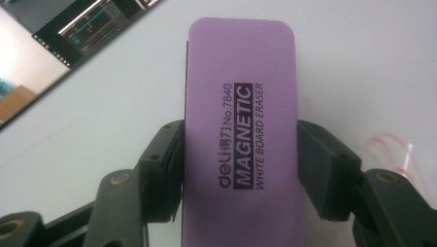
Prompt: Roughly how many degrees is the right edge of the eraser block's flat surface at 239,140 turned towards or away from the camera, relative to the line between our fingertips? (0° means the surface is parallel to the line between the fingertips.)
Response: 2° away

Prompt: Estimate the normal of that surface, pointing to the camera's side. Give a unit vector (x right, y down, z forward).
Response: (0.04, -0.10, -0.99)

